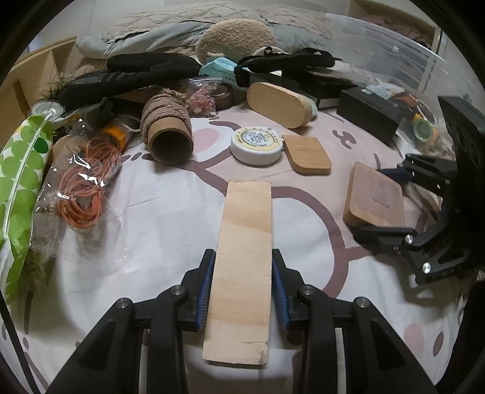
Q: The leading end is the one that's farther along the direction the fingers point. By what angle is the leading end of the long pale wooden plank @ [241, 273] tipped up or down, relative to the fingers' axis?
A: 38° up
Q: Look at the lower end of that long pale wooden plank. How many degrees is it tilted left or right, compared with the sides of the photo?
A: 6° left
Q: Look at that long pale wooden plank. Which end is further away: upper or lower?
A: upper
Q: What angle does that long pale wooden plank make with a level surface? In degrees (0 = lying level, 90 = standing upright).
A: 0°
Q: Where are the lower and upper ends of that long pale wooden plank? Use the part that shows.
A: [232, 363] and [249, 180]
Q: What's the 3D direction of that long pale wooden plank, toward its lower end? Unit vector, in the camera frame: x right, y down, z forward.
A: (-0.09, 0.76, -0.64)
